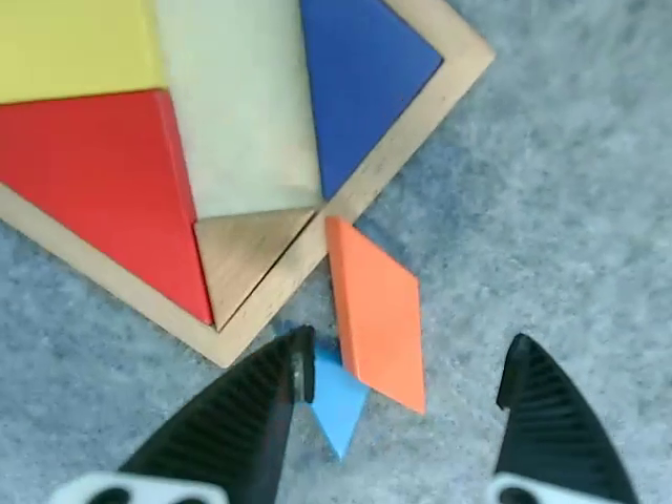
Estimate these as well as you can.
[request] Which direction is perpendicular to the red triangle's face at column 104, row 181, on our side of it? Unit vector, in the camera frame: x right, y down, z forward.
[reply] (-0.01, 0.32, -0.95)
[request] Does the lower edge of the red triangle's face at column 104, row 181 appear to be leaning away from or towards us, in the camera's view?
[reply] away
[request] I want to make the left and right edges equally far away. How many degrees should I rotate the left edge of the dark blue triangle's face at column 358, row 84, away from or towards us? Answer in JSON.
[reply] {"turn": "away", "degrees": 2}
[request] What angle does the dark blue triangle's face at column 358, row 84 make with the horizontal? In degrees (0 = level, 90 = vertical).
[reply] 1°
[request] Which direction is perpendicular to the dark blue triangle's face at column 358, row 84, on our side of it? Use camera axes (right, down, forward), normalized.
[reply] (-0.01, 0.31, -0.95)
